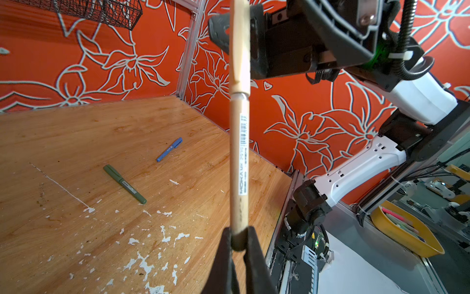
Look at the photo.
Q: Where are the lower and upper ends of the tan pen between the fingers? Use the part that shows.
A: (239, 250) and (240, 0)
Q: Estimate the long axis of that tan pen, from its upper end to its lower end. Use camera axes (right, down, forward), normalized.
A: (0.00, 1.00, -0.01)
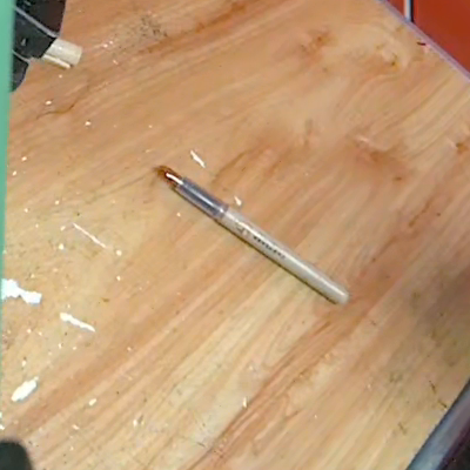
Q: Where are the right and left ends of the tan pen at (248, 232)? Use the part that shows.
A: (346, 301) and (159, 169)
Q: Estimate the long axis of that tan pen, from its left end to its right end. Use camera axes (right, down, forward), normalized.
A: (0.82, 0.55, 0.17)
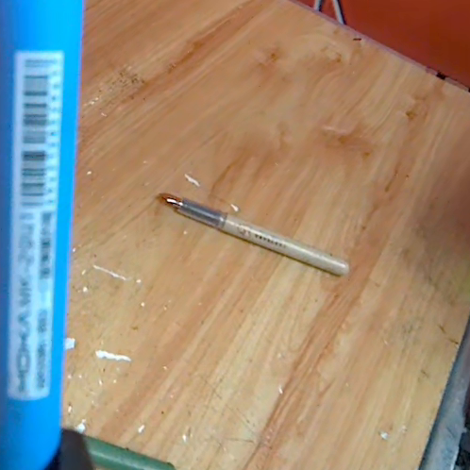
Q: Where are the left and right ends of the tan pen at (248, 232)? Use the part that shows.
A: (159, 197) and (347, 271)
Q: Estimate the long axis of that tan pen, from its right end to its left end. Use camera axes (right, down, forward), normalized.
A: (-0.93, -0.33, -0.16)
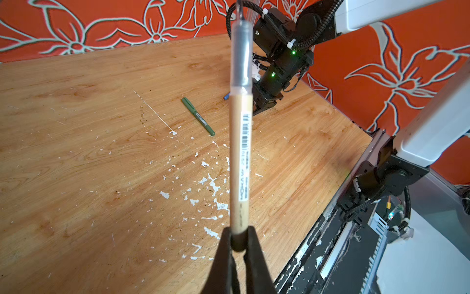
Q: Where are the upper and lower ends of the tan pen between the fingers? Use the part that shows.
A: (246, 16) and (237, 251)
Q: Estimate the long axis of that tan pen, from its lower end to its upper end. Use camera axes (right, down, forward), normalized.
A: (0.03, -0.98, -0.19)
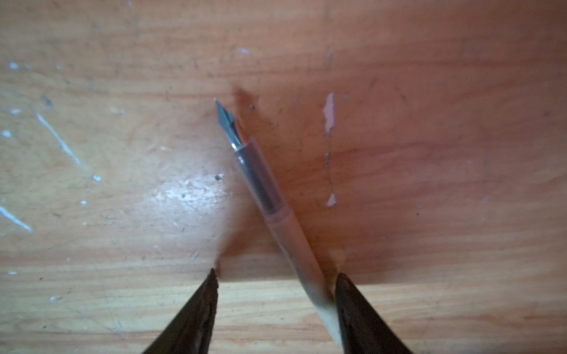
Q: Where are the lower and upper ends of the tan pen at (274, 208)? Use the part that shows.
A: (343, 342) and (217, 97)
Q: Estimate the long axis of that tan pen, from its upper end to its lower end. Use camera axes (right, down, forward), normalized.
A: (0.42, 0.84, 0.33)
